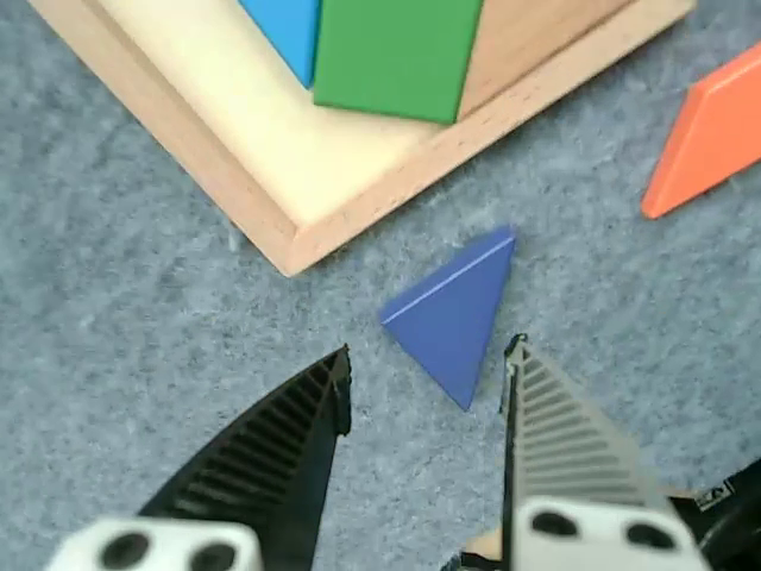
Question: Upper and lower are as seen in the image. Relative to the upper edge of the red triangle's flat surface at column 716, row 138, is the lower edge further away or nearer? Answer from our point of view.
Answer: Further away.

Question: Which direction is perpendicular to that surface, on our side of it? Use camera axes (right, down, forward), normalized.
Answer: [-0.01, 0.46, -0.89]

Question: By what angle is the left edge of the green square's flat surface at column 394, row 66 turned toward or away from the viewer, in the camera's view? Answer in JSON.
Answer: {"direction": "toward", "degrees": 1}

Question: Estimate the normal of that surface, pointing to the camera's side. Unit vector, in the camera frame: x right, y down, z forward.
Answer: [0.00, 0.47, -0.88]

